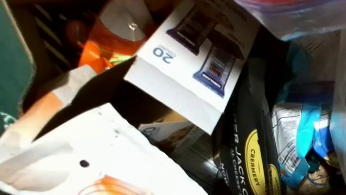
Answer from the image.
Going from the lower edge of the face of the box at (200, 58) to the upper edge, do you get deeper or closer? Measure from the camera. deeper
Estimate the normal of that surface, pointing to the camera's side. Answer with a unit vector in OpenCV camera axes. x=0.37, y=-0.63, z=-0.68
